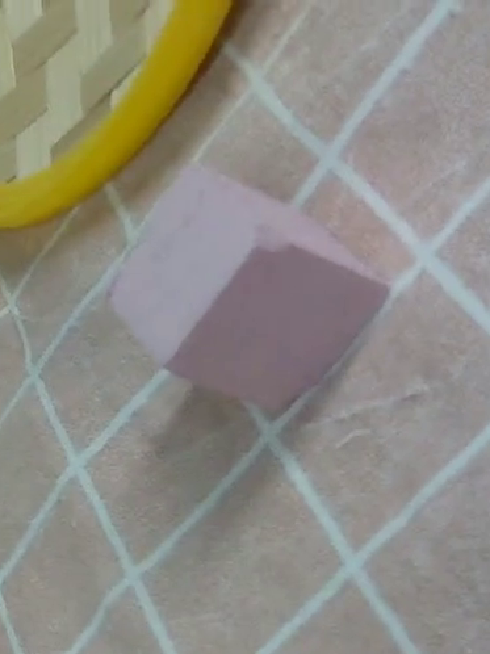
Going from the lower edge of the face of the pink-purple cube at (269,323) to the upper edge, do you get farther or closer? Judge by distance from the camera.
Closer
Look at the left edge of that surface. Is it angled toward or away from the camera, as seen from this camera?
Toward
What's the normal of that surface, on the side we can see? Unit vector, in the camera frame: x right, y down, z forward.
[0.41, 0.53, -0.74]
